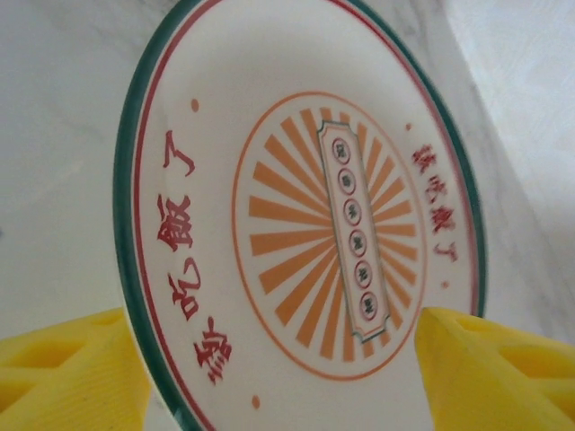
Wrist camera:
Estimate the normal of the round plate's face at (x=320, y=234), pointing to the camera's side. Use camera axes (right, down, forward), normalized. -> (0.59, -0.17, -0.79)
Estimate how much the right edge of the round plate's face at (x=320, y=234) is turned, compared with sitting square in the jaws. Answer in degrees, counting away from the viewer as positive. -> 37
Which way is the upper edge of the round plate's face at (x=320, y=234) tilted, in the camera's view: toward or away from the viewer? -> Away
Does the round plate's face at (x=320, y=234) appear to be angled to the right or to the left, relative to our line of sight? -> Right
